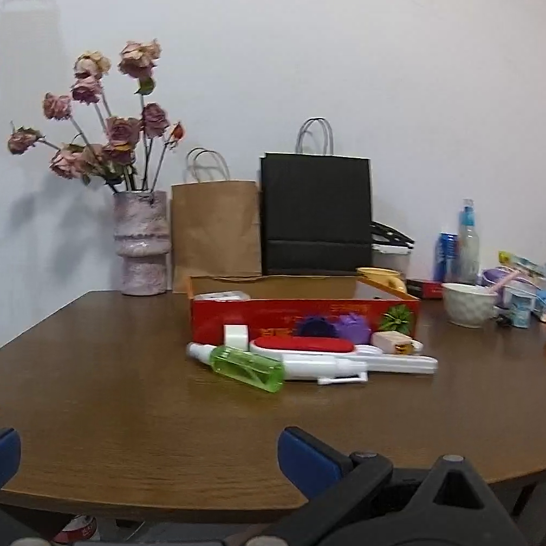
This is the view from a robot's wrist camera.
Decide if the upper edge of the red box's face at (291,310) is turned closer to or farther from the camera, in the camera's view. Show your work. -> Normal (right, down, forward): x=0.24, y=0.17, z=-0.96
Result: closer
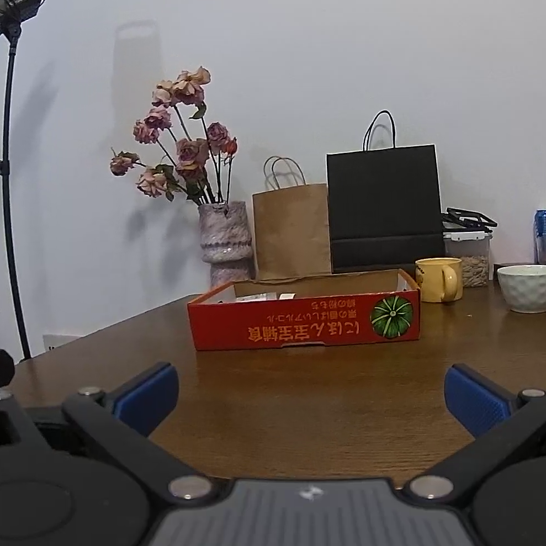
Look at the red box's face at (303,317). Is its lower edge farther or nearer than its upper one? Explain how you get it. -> Normal (right, down, forward): x=-0.21, y=0.18, z=-0.96
Result: farther
